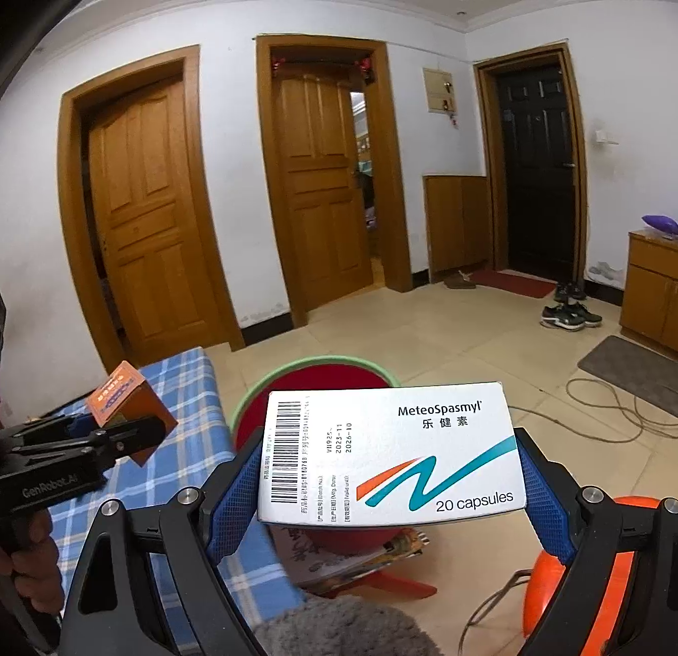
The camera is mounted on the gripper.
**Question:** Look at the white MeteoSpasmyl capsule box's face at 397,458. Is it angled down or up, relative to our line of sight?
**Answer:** up

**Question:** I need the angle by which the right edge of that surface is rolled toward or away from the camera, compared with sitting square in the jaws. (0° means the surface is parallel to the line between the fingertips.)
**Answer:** 1 deg away from the camera

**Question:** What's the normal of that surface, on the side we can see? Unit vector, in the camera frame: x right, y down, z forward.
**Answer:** [-0.11, -0.65, -0.75]

